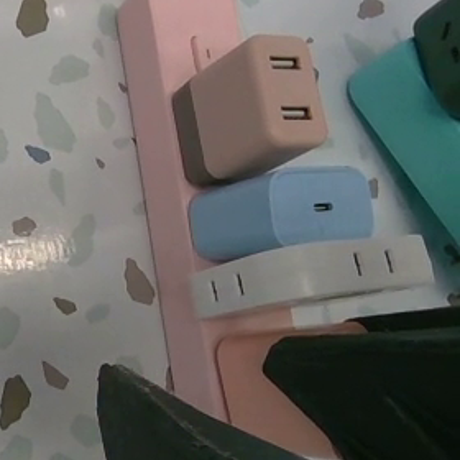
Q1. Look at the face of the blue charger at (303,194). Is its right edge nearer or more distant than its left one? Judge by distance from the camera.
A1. more distant

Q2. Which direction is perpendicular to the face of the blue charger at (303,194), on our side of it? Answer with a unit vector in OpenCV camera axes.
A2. [0.62, -0.11, -0.78]

